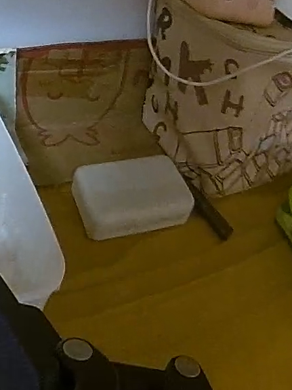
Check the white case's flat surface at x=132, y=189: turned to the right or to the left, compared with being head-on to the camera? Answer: To the right.
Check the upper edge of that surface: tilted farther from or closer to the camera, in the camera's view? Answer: Farther from the camera.
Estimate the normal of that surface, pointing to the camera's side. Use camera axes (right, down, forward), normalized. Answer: x=0.28, y=-0.67, z=-0.69
